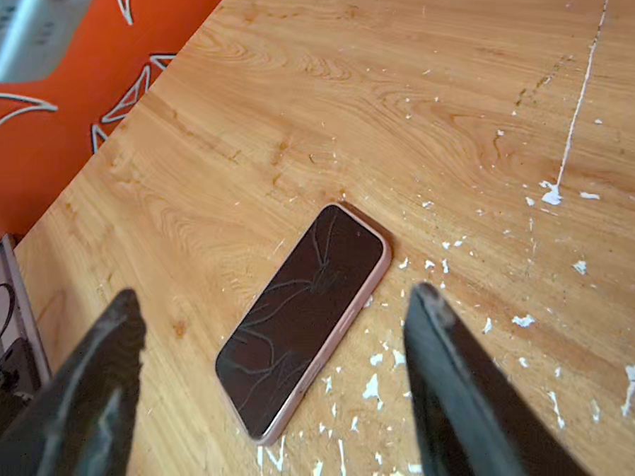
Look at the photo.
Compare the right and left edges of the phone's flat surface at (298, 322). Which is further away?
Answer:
Left
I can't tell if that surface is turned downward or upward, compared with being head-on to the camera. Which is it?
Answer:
Up
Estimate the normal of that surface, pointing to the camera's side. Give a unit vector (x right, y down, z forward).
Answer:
[-0.50, -0.41, -0.76]
